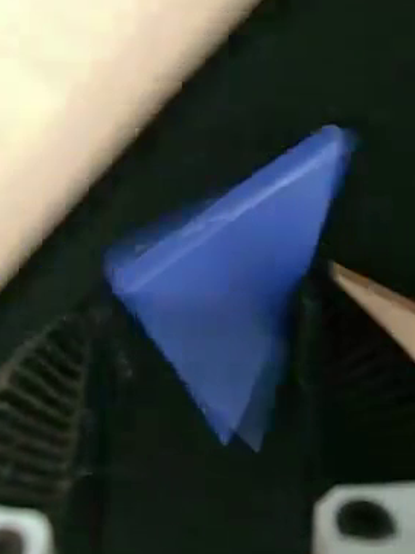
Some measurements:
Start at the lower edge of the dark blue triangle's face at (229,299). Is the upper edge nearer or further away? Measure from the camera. nearer
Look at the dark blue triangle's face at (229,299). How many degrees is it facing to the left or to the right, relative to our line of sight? to the right by 4°
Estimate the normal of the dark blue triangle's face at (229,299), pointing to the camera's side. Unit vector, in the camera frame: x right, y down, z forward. x=0.03, y=0.46, z=-0.89
